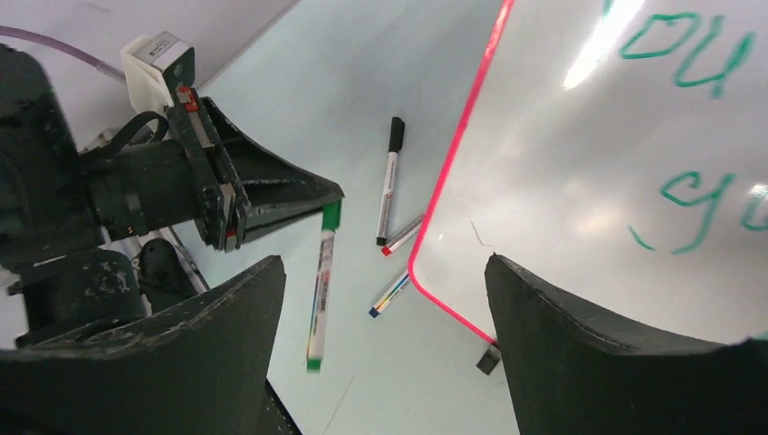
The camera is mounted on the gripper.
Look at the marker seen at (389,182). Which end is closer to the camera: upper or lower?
The lower end

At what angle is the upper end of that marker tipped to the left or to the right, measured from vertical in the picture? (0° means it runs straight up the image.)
To the right by 9 deg

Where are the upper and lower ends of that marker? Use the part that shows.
(399,117) and (379,245)

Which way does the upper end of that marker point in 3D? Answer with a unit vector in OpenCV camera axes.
(0.15, -0.96, 0.24)

